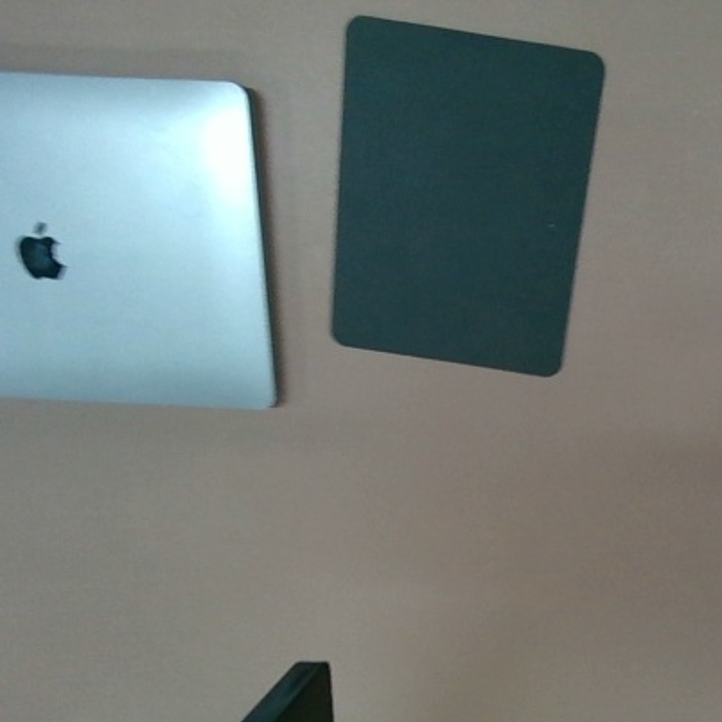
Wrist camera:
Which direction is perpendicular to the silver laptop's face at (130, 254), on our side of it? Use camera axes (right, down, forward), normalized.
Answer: x=-0.33, y=0.21, z=-0.92
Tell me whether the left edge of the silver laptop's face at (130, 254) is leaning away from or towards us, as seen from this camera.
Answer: away from us
